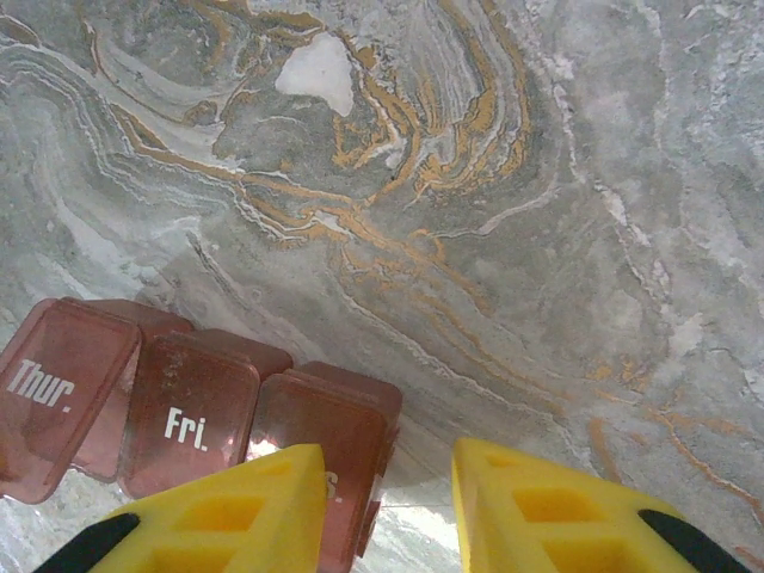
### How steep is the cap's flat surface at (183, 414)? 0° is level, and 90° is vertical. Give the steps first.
Normal (right, down, forward): x=-0.19, y=0.02, z=-0.98
Up: x=-0.21, y=0.03, z=-0.98
Result: 1 degree

